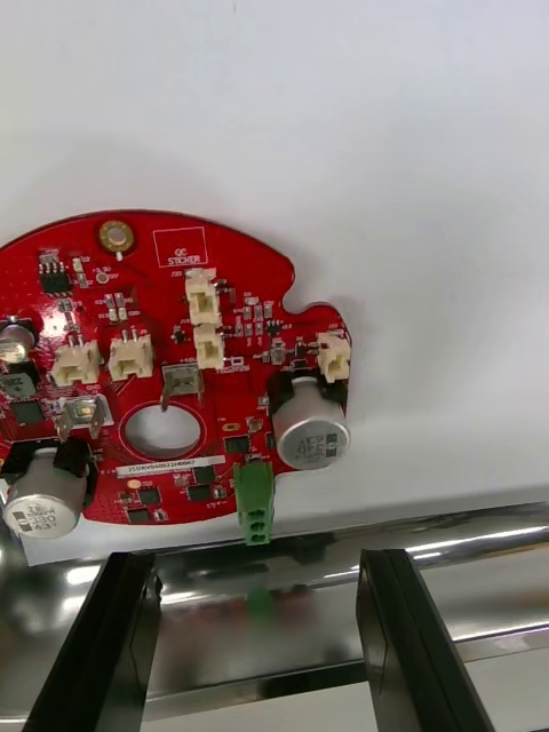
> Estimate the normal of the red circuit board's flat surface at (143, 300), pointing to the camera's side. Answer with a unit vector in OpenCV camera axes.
(0.15, 0.59, -0.80)
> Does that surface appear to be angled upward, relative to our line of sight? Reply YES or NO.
NO
